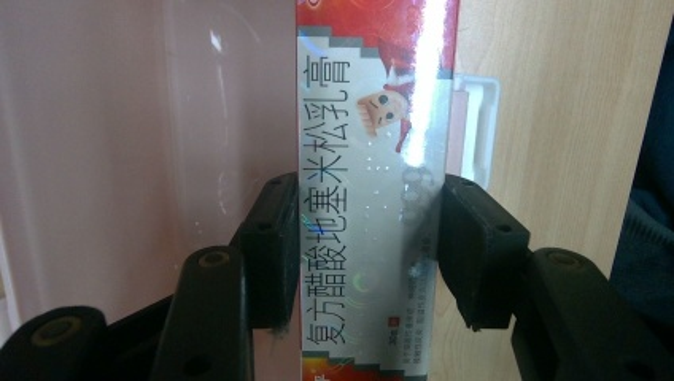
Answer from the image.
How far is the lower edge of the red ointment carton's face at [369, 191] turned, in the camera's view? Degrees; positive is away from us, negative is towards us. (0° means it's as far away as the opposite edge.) 10
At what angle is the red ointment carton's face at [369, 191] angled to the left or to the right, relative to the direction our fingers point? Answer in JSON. {"direction": "right", "degrees": 1}
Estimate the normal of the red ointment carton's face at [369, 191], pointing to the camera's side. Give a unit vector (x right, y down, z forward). [0.02, 0.18, -0.98]
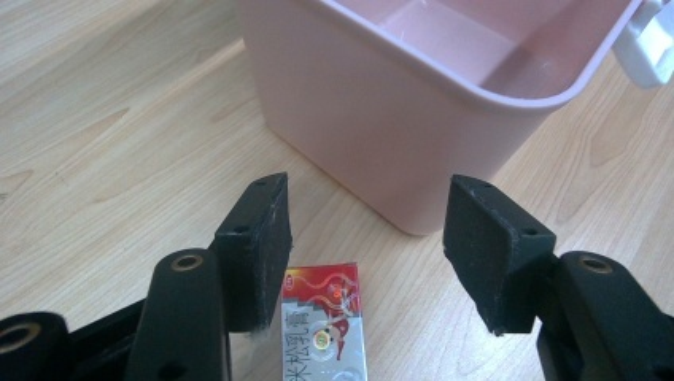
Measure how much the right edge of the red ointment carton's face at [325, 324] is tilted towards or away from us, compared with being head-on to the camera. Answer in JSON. {"direction": "away", "degrees": 1}
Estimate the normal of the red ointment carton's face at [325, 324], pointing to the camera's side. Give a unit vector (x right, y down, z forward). [0.05, -0.45, -0.89]
